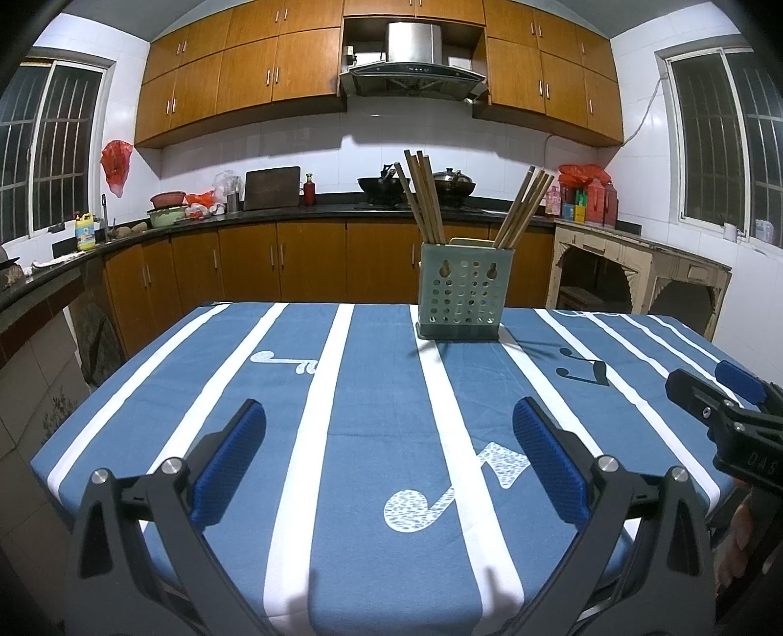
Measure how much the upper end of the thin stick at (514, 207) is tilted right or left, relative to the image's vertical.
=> 26° right
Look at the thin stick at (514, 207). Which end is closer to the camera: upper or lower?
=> upper
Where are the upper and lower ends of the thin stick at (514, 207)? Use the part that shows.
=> (533, 166) and (494, 247)
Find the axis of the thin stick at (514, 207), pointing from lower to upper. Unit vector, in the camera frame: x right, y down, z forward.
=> [0.24, -0.68, -0.69]
